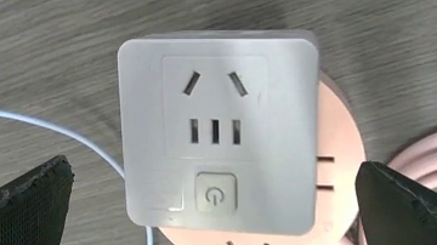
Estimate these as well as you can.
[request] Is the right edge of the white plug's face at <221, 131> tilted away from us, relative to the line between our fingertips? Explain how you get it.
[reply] Normal (right, down, forward): (-0.18, 0.24, -0.95)
Line between the fingertips: (1.00, 0.00, -0.01)
Result: no
